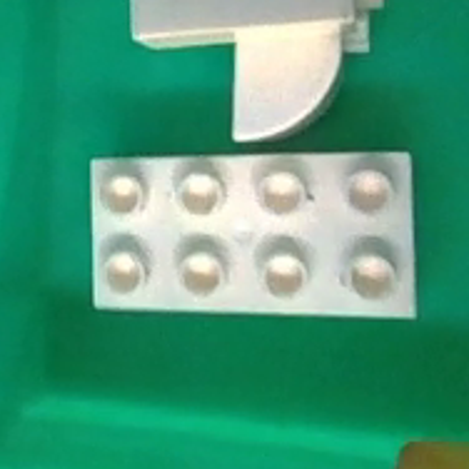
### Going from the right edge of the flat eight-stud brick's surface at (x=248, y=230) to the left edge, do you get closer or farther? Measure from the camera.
Farther

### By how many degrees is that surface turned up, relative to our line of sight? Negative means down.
-4

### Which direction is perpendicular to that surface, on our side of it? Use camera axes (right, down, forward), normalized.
[-0.16, 0.07, -0.98]

